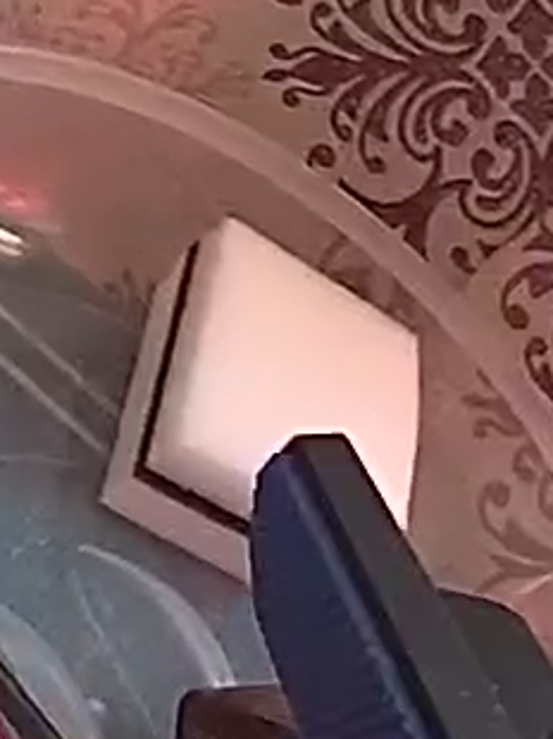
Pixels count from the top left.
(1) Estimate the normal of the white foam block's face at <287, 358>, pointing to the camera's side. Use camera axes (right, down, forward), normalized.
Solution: [0.57, -0.45, -0.69]
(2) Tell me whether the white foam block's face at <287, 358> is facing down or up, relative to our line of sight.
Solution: up
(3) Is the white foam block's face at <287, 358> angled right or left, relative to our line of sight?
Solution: right
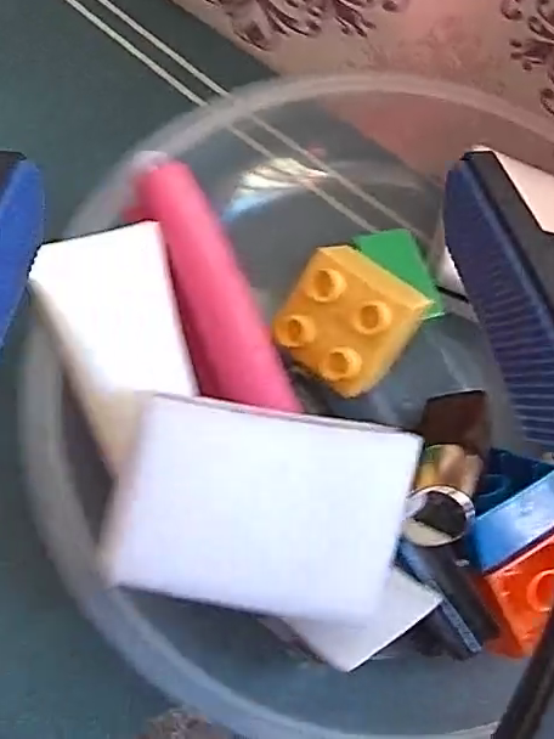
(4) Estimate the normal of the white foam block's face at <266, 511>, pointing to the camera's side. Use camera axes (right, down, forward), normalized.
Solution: [0.20, 0.08, -0.98]
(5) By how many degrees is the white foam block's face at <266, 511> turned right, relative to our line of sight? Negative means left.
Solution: 11
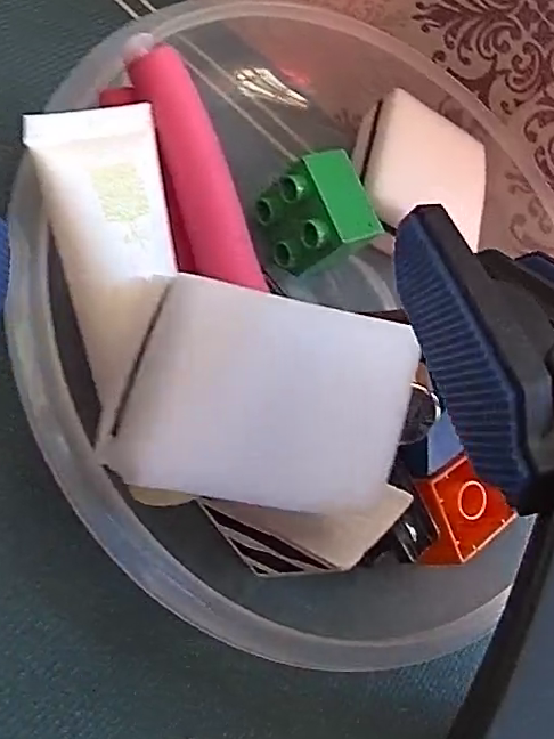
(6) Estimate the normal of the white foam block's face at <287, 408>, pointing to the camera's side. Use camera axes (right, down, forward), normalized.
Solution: [0.49, 0.13, -0.86]
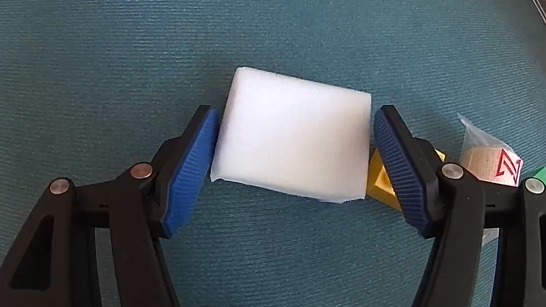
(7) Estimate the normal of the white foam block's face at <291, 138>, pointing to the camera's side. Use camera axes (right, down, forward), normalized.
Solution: [0.15, -0.14, -0.98]
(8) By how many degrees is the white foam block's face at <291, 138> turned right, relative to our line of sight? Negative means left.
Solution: 12
